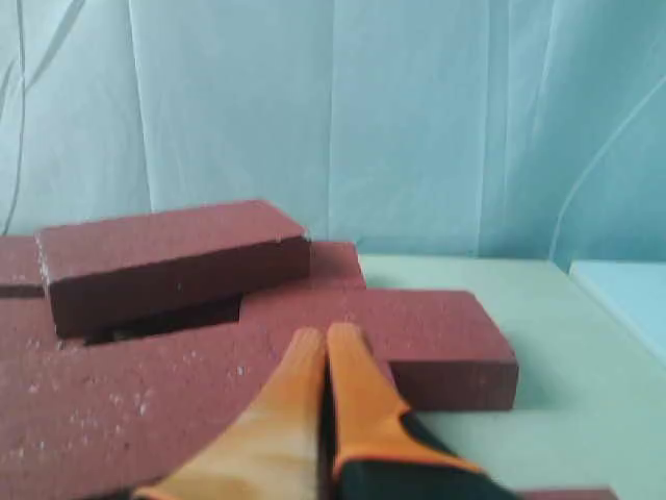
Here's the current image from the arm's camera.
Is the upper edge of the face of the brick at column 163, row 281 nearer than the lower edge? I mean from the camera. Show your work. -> Normal (right, down, forward): [0.54, 0.38, -0.75]
Result: Yes.
